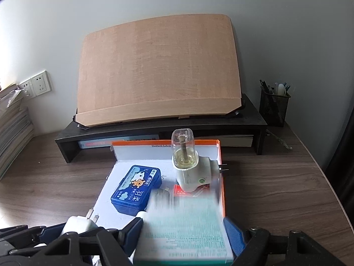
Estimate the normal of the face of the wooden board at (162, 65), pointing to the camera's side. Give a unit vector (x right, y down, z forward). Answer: (-0.11, -0.06, -0.99)
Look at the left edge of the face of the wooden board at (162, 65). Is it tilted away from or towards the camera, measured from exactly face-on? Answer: Away
